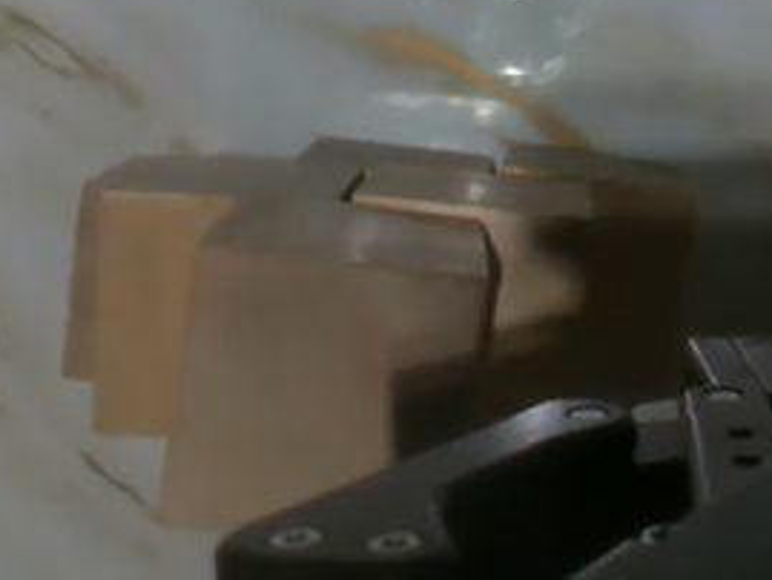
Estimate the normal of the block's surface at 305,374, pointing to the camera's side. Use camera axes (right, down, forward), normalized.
x=-0.10, y=0.21, z=-0.97
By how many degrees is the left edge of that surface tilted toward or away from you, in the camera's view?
away from me by 9 degrees
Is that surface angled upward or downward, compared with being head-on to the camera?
downward
